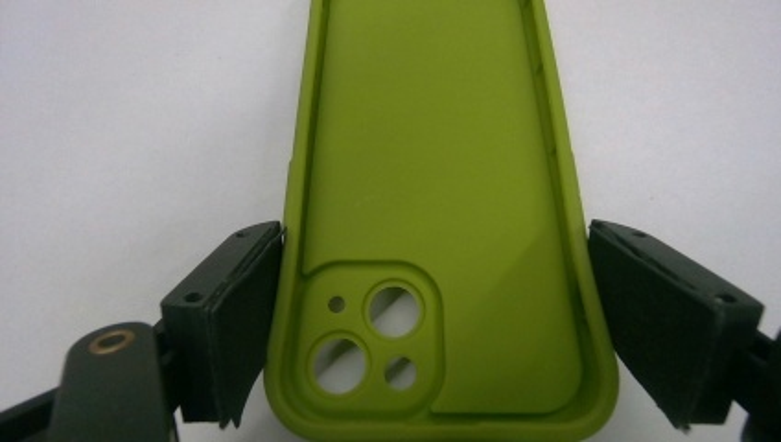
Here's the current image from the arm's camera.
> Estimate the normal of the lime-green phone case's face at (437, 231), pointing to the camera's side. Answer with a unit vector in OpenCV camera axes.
[-0.02, -0.39, -0.92]
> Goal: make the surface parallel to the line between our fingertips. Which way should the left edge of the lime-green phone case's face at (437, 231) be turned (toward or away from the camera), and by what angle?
Turn it 1 degree toward the camera
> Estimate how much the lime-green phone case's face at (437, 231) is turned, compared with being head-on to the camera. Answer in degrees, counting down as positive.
-22
